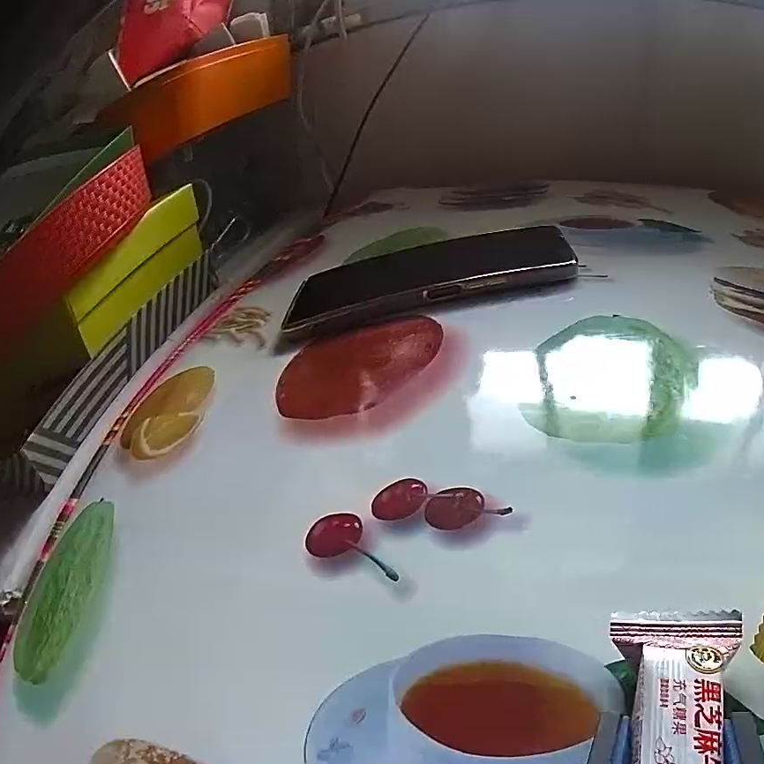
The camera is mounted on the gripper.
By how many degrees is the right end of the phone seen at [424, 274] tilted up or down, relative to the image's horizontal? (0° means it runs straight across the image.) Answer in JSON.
{"direction": "up", "degrees": 13}
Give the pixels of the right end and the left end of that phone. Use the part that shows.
[576, 249] and [277, 318]
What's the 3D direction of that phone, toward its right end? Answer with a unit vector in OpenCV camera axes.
[0.96, -0.23, -0.15]
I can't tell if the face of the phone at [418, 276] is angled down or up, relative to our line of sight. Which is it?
Up
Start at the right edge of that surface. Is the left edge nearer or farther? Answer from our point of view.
Farther
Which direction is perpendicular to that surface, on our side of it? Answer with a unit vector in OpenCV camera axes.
[-0.28, -0.79, -0.55]
